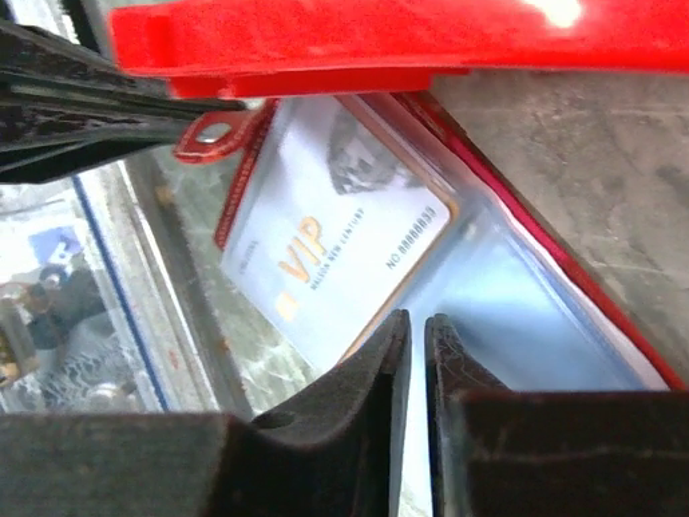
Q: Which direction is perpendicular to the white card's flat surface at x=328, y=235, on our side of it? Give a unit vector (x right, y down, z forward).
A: [-0.65, 0.30, -0.70]
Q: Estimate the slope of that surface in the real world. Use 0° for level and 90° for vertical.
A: 5°.
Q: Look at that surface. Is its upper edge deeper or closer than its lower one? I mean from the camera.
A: Closer.
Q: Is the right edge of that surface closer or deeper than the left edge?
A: Closer.
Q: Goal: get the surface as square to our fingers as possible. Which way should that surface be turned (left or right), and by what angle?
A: Turn it 35° right.
